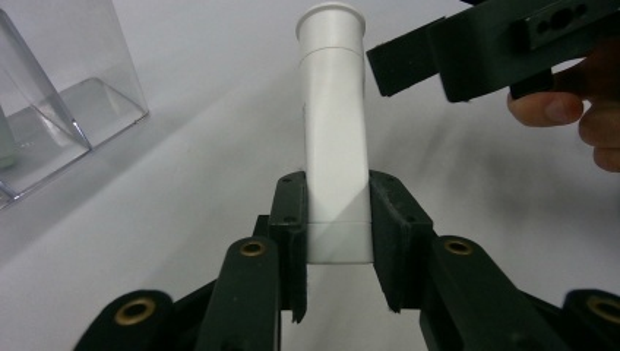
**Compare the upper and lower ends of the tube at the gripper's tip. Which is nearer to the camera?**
The lower end.

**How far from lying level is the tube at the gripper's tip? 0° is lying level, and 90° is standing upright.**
22°.

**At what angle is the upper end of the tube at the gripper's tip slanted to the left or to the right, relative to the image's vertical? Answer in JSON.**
{"direction": "left", "degrees": 2}

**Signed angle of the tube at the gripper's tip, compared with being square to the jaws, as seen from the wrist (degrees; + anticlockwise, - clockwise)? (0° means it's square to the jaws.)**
1

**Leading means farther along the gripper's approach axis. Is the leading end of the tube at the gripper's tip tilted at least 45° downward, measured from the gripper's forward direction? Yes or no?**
No.

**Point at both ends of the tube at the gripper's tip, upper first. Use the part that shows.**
(330,2) and (340,263)

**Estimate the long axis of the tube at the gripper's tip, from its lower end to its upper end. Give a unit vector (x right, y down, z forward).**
(-0.01, -0.97, 0.25)

